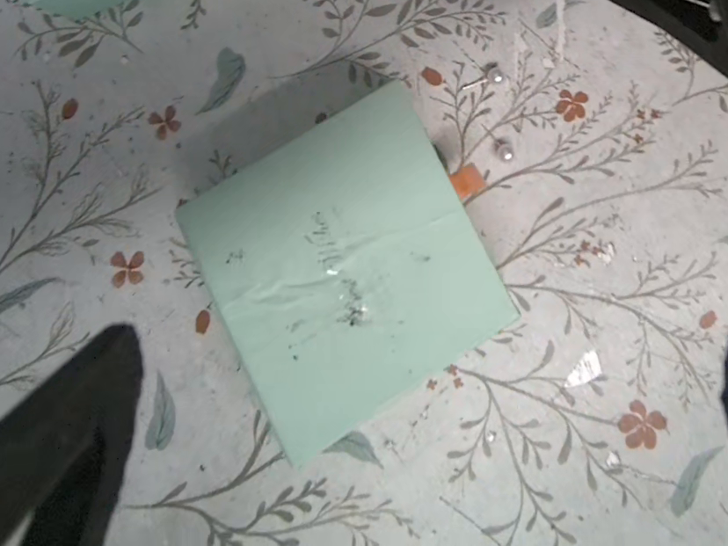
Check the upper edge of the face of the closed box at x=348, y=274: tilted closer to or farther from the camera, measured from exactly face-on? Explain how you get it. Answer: Normal (right, down, forward): (-0.02, 0.21, -0.98)
Result: Closer to the camera.
